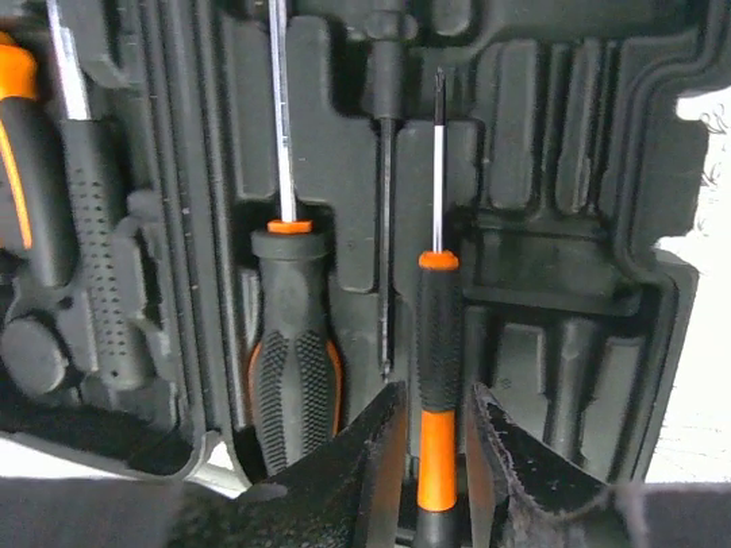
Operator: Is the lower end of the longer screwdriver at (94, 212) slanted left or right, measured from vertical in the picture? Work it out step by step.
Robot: Ends: lower (121, 391); upper (61, 1)
Result: Right
